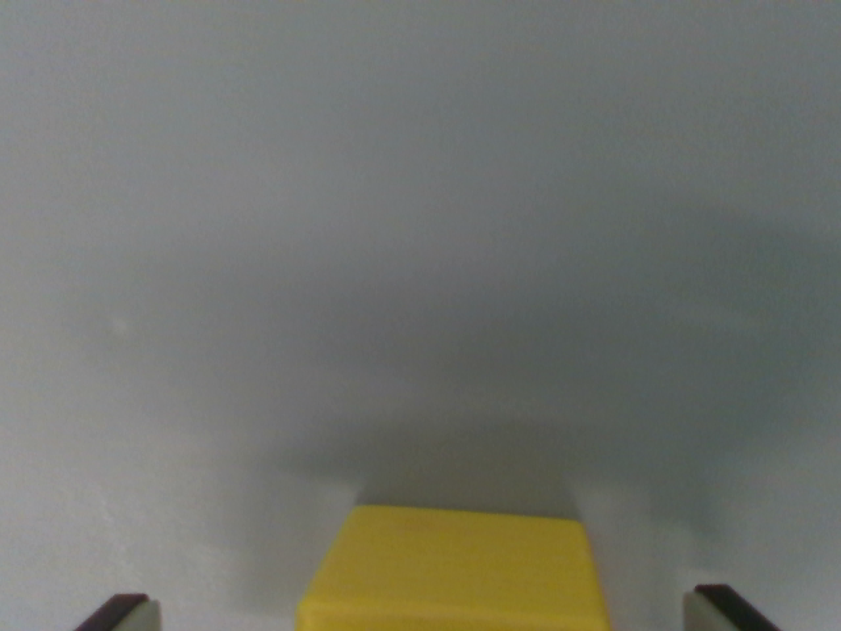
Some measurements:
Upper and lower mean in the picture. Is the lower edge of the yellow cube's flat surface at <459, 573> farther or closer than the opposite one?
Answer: closer
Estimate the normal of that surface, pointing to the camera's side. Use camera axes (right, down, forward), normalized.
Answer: x=0.04, y=-1.00, z=-0.09
